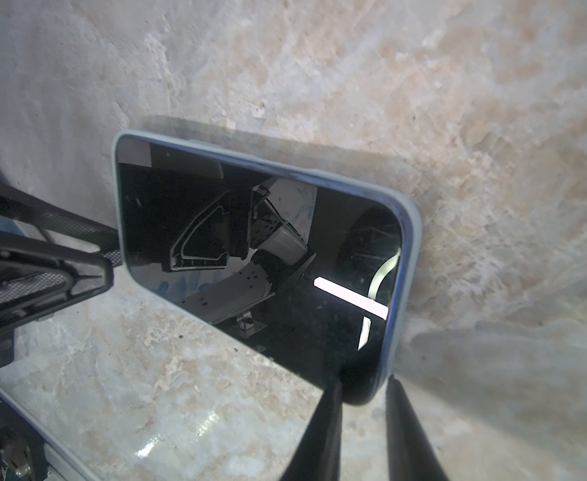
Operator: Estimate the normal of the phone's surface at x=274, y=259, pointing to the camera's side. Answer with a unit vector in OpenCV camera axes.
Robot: [-0.56, 0.18, -0.81]
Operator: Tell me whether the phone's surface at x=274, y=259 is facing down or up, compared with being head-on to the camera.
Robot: Down
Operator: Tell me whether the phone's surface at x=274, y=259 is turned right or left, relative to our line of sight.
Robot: Left
